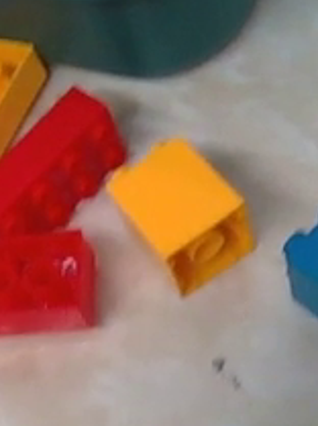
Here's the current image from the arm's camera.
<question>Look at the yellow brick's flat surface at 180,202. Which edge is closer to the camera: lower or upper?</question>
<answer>Lower</answer>
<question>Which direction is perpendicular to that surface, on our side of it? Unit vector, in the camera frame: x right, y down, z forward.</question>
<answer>[-0.22, -0.51, -0.83]</answer>
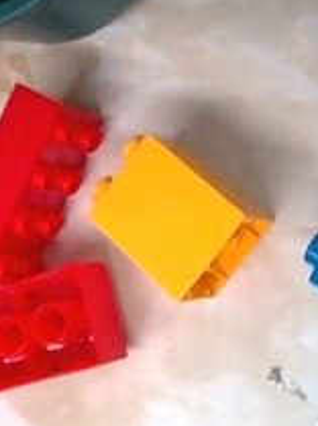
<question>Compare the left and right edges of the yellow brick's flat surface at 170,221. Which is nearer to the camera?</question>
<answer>Right</answer>
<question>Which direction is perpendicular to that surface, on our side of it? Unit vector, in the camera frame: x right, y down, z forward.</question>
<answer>[-0.39, -0.03, -0.92]</answer>
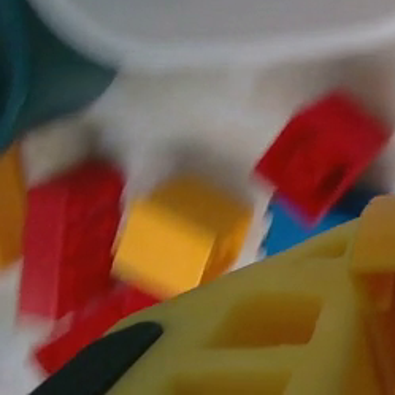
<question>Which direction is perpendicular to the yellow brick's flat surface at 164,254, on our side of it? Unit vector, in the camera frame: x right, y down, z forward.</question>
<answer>[-0.54, 0.35, -0.77]</answer>
